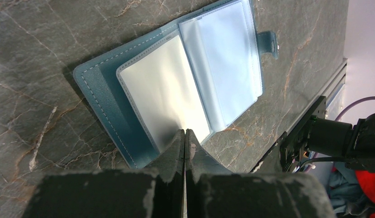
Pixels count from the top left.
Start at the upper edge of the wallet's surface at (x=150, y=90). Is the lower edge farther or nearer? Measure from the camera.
Farther
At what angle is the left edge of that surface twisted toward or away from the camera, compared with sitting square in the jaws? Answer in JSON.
{"direction": "toward", "degrees": 37}
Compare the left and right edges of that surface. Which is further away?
Right
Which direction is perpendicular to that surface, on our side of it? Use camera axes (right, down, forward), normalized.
[0.61, 0.21, -0.76]
